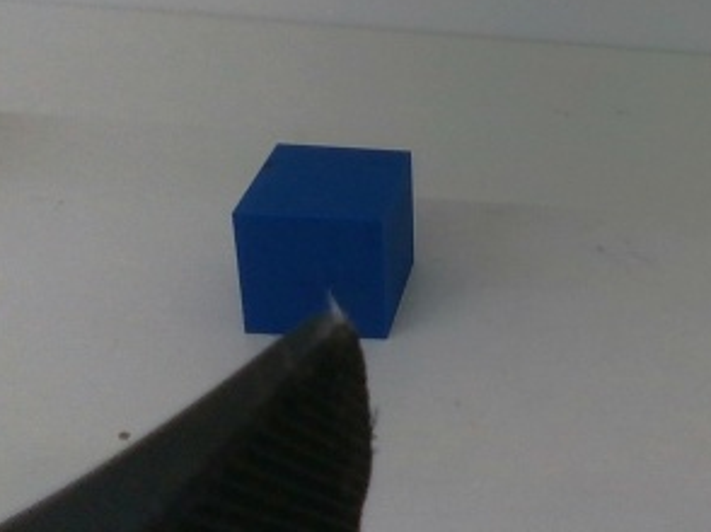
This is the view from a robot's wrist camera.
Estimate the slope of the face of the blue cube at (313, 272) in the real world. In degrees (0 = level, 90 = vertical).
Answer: 87 degrees
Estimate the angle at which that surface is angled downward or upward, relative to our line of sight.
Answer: 37 degrees downward
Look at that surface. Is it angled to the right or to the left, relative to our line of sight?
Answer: to the left
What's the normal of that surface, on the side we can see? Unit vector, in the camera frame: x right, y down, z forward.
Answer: [-0.20, 0.59, -0.78]
